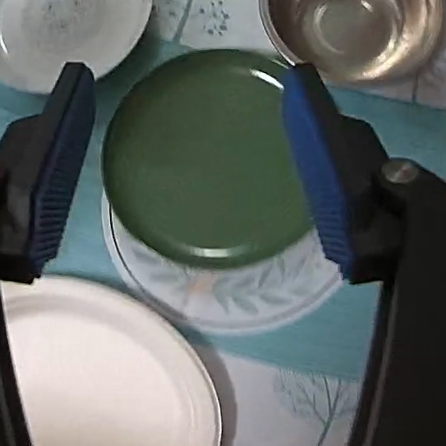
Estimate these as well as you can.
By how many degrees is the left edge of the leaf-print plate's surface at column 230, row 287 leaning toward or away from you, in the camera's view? Away by 3 deg
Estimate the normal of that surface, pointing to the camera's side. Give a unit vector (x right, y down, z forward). [-0.07, -0.07, -1.00]
